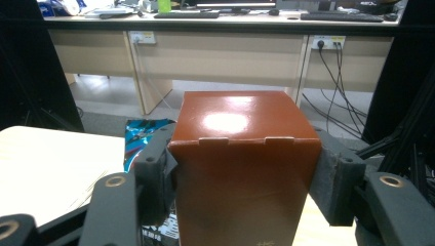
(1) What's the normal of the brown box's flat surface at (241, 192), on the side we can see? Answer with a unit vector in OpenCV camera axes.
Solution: x=0.03, y=0.48, z=-0.88
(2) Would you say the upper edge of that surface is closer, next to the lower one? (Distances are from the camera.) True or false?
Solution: True
